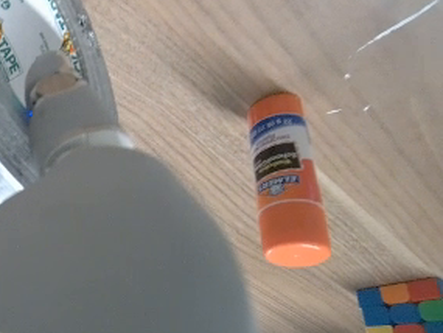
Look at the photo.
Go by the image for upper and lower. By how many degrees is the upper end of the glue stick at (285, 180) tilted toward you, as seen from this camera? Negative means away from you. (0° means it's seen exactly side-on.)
-35
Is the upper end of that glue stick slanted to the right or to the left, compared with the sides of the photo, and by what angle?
Left by 10°.
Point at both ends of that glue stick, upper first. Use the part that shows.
(271, 95) and (300, 267)
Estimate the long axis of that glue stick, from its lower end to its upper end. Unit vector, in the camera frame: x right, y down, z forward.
(-0.09, -0.79, 0.60)
